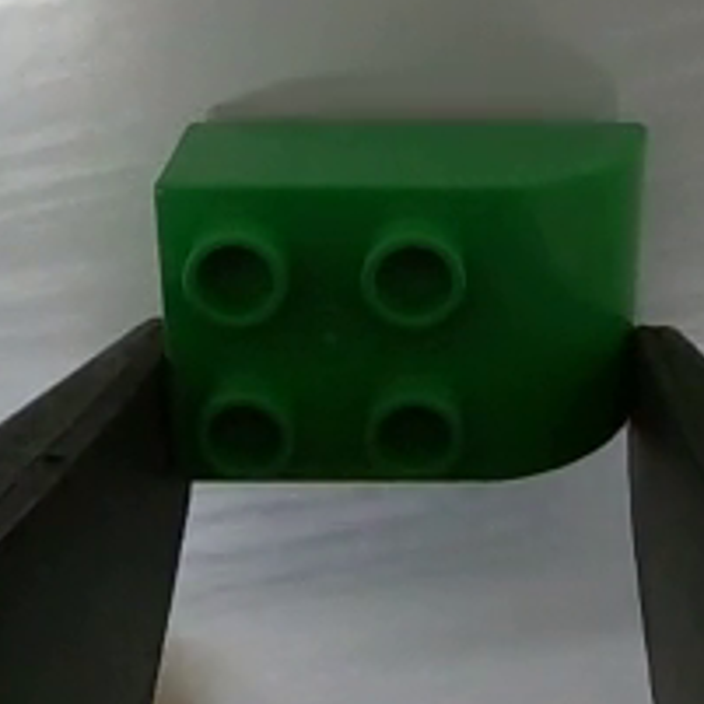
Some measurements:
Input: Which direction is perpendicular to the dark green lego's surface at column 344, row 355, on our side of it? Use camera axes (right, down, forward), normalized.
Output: (-0.10, 0.42, -0.90)
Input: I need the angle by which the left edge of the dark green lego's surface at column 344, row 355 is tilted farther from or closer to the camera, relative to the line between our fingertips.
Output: Farther by 1°
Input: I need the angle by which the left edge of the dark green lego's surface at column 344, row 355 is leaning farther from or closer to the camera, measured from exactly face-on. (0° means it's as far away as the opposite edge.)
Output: Farther by 6°
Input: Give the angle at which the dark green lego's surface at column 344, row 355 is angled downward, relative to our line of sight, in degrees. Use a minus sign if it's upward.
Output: 25
